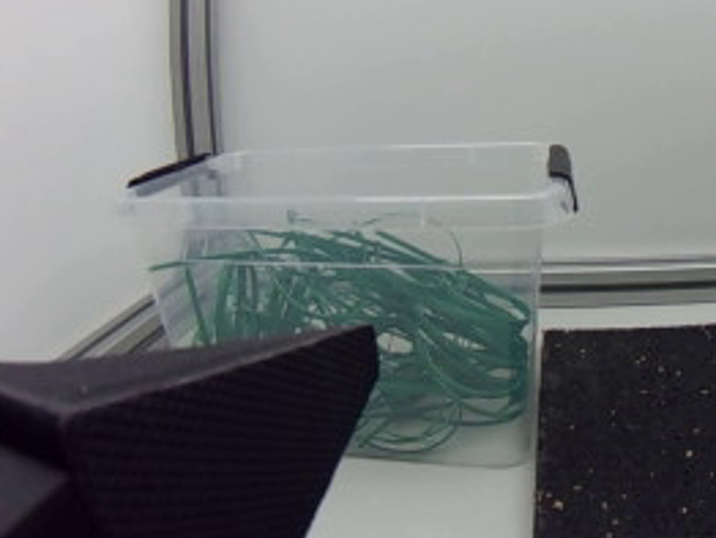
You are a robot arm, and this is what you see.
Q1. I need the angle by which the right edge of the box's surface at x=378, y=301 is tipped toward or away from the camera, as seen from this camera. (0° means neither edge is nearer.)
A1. 19° toward the camera.

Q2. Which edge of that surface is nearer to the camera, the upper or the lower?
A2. The upper edge.

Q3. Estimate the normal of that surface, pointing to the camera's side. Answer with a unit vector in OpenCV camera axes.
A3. [-0.32, 0.45, -0.83]

